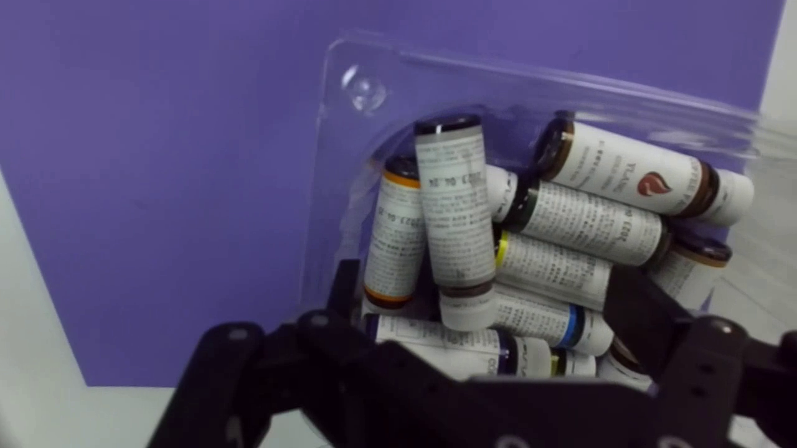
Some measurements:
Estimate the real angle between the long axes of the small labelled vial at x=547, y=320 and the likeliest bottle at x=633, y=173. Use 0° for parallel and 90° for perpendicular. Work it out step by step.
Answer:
Ends: left x=488, y=303; right x=612, y=339
Axis, right to left (right, down, forward): (-0.95, -0.29, -0.07)
Other ends: right x=748, y=209; left x=536, y=143
Other axis, left to right: (0.96, 0.28, 0.05)
Result: 2 degrees
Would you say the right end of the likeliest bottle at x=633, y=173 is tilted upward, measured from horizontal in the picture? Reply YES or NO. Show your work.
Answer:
Ends: right x=748, y=209; left x=536, y=143
Result: NO
